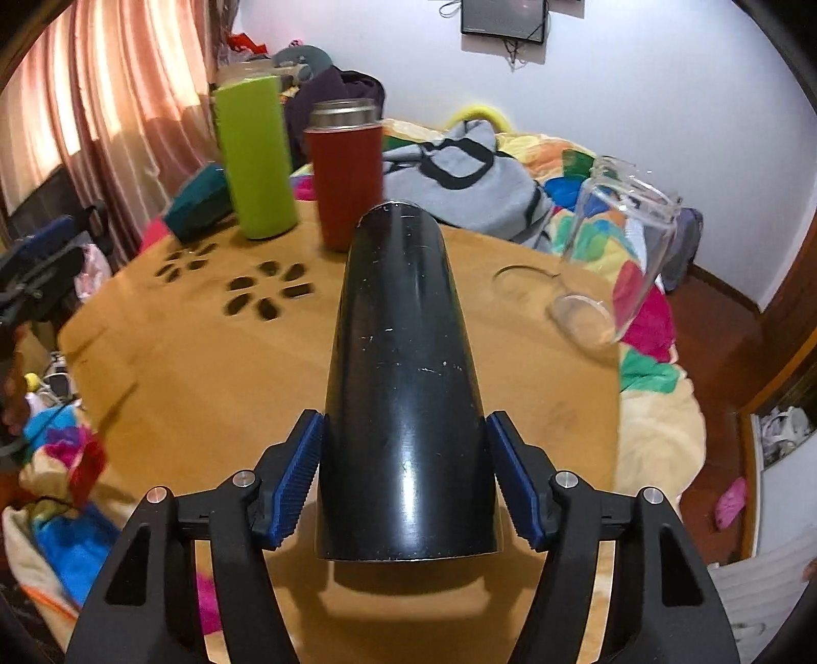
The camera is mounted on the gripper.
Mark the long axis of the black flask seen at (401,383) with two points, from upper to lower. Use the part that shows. (386,201) and (416,562)
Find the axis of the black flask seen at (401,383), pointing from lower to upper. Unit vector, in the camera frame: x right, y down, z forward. x=-0.08, y=-0.76, z=0.64
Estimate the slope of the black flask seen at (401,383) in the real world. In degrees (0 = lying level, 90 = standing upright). 4°
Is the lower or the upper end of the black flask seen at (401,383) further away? upper
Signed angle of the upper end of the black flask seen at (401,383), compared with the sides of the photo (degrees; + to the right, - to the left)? -5
